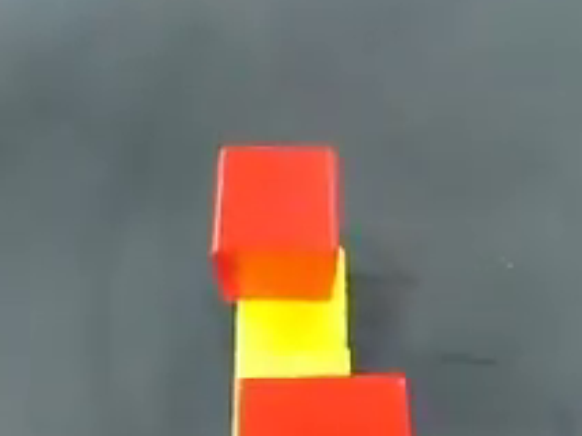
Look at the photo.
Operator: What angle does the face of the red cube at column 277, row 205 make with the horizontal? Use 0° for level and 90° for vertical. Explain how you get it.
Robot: Normal (right, down, forward): (0.00, -0.49, -0.87)
Up: (0.01, -0.51, -0.86)
Result: 1°
